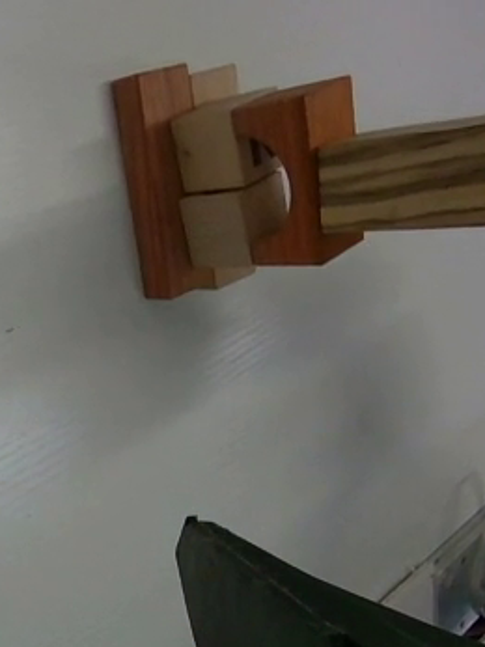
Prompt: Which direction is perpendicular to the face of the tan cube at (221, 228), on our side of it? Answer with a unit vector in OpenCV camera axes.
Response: (-0.55, 0.35, -0.76)

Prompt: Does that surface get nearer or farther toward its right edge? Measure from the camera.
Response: Nearer

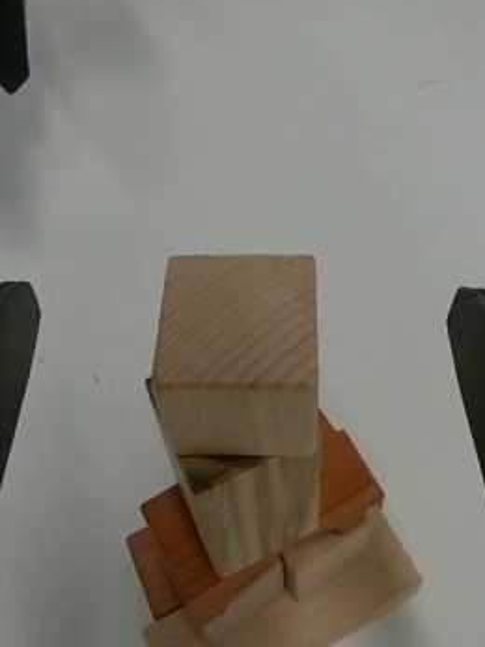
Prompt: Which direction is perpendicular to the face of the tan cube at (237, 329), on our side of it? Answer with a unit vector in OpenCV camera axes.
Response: (-0.07, -0.50, -0.86)

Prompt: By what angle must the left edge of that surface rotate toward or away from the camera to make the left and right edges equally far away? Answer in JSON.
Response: {"turn": "toward", "degrees": 5}

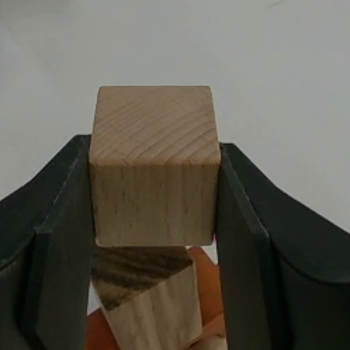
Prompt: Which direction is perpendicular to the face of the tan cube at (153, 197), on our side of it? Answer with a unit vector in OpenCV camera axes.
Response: (0.01, 0.70, -0.72)

